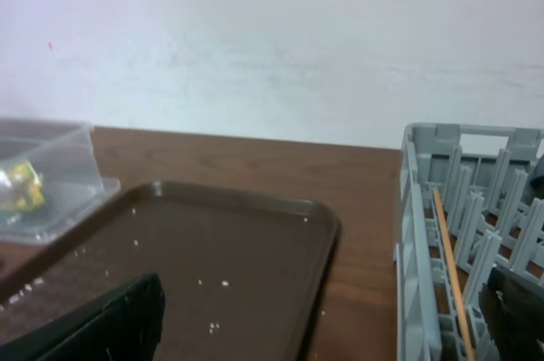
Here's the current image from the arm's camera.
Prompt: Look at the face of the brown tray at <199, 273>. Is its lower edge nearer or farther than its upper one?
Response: nearer

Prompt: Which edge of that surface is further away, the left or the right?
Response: left

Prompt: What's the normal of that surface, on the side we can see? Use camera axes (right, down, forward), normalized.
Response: (-0.08, -0.87, -0.49)

